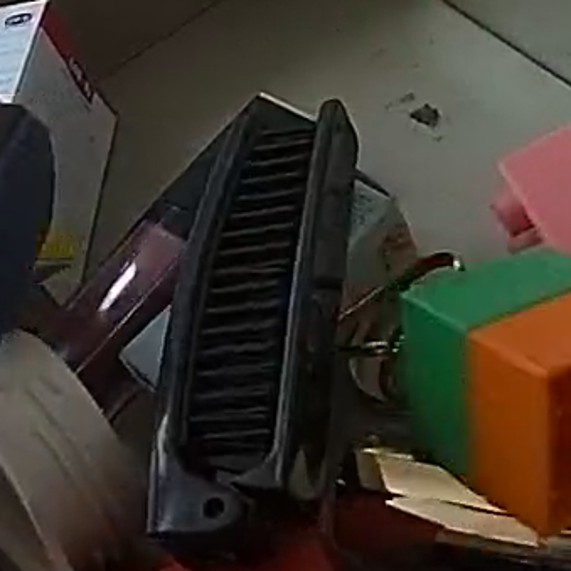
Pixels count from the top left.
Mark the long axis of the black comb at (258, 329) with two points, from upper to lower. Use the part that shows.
(294, 94) and (223, 560)
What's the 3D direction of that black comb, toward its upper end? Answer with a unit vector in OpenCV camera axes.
x=0.11, y=-0.78, z=0.61
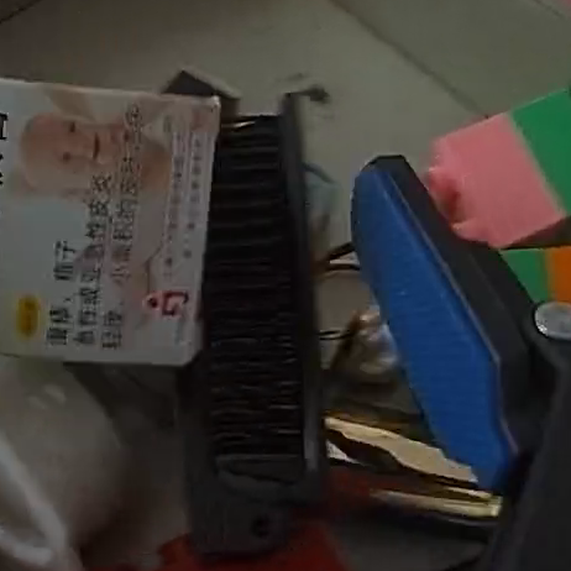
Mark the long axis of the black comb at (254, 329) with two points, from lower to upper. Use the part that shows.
(234, 557) and (264, 97)
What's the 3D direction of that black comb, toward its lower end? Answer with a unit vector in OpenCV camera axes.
x=-0.01, y=0.87, z=-0.49
